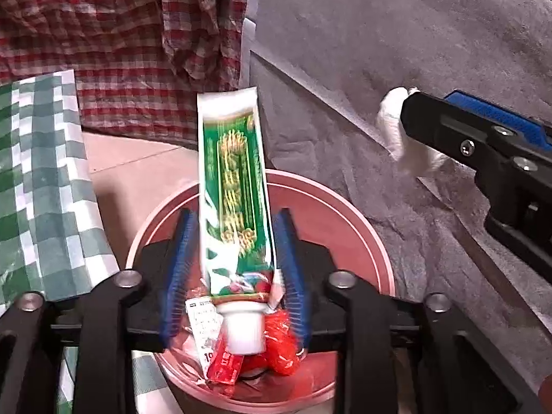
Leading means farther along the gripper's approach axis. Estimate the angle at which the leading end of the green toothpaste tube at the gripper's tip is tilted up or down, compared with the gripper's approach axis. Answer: up by 43°
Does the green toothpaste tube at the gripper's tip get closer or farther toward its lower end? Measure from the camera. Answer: closer
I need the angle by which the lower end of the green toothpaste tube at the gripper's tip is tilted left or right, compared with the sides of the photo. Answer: right by 4°
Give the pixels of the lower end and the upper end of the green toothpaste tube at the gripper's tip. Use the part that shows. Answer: column 244, row 354 and column 227, row 89
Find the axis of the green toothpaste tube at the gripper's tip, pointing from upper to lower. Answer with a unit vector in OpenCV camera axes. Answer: (0.11, 0.94, -0.32)
